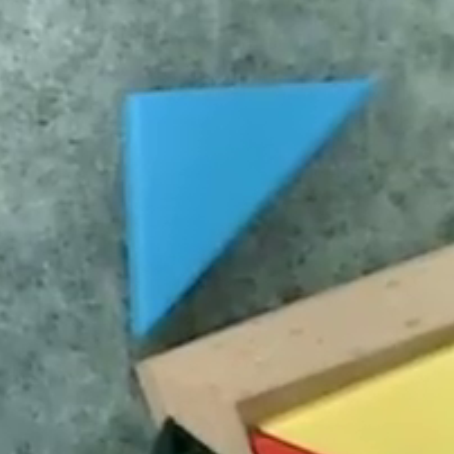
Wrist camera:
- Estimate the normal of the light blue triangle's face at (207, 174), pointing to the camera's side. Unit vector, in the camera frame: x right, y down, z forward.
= (0.17, -0.09, -0.98)
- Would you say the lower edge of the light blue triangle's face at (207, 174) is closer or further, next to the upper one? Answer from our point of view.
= closer
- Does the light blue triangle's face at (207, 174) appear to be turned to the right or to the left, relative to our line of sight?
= to the right
